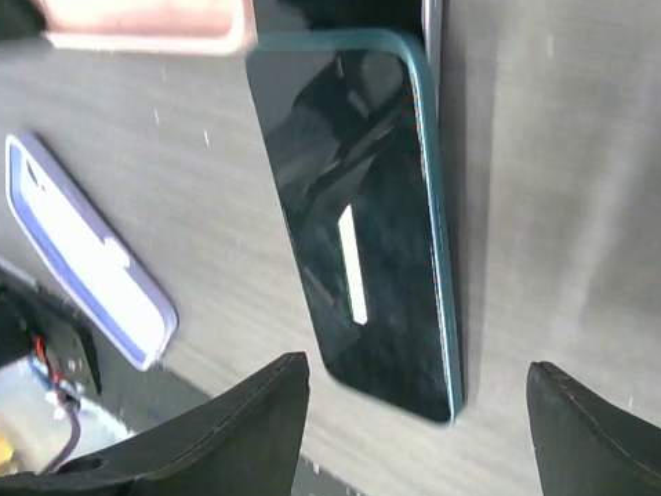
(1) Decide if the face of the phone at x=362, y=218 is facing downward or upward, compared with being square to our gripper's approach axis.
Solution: Up
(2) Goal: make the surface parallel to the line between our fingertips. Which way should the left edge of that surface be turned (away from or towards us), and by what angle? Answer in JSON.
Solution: {"turn": "towards", "degrees": 32}
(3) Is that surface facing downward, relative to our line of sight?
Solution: Yes
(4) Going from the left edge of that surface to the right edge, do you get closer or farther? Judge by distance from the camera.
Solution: Closer
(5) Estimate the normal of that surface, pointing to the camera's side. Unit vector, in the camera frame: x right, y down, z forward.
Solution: [-0.66, 0.40, -0.64]
